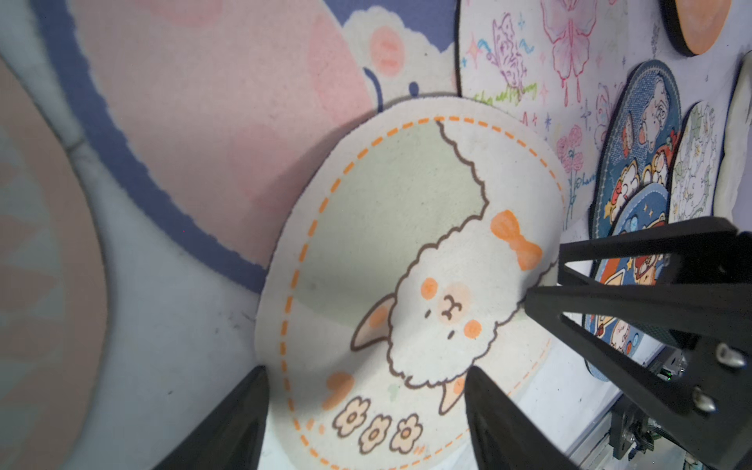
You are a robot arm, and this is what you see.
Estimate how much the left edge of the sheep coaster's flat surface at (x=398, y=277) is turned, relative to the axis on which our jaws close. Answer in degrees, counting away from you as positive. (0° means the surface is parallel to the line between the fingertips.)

-27

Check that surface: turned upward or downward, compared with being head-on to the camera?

down

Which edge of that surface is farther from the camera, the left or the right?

right

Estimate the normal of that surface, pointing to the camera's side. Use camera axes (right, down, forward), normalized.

x=0.47, y=0.18, z=-0.86

